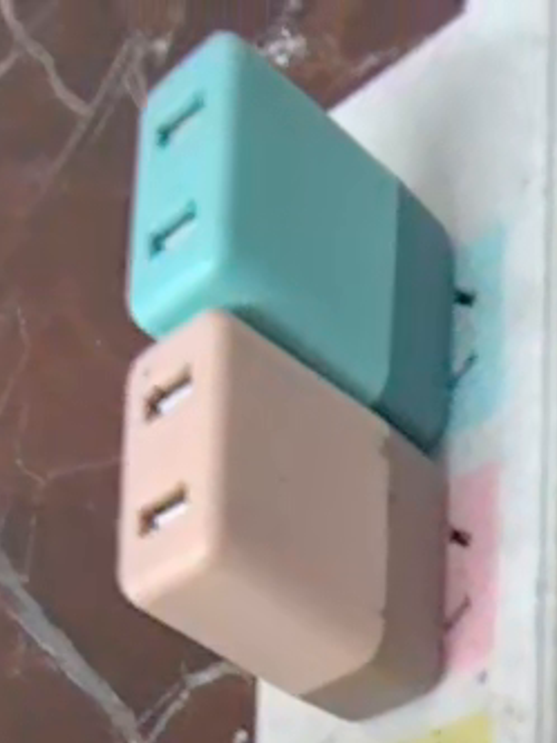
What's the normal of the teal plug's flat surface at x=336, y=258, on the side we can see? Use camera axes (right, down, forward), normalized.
[0.62, -0.37, -0.70]
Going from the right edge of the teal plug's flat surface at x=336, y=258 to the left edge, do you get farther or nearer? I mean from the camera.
nearer
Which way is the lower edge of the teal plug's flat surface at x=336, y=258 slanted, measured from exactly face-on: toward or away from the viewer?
toward the viewer
